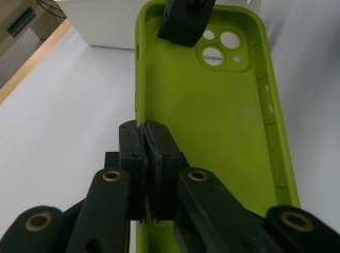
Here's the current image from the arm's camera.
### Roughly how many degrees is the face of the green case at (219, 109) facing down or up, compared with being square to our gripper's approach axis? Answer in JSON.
{"direction": "up", "degrees": 34}

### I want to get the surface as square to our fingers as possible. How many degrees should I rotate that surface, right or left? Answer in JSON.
{"turn": "left", "degrees": 3}

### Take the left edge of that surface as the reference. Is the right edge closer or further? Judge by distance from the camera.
further

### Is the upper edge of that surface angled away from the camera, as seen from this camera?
yes

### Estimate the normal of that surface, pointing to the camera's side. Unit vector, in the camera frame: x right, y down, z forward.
(0.26, -0.28, -0.92)

